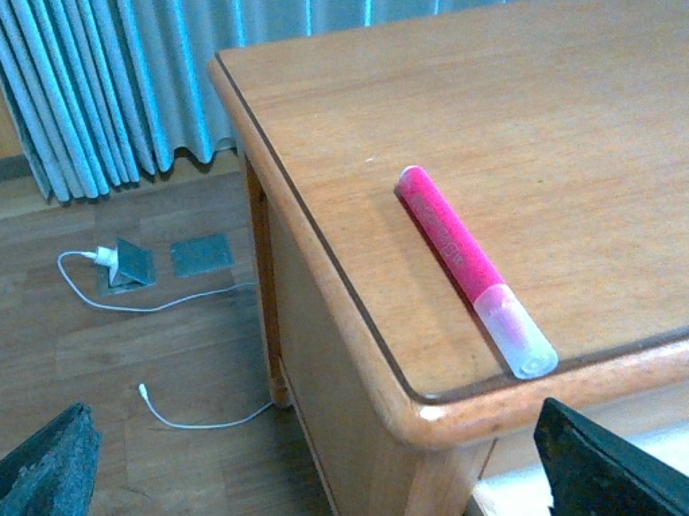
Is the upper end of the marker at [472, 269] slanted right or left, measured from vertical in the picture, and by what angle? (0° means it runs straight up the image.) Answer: 34 degrees left
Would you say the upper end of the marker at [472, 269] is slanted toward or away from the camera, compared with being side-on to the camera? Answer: away from the camera
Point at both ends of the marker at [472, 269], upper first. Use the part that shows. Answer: [405, 169] and [543, 375]
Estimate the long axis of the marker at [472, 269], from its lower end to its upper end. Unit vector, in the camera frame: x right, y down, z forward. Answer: (-0.26, -0.62, 0.74)
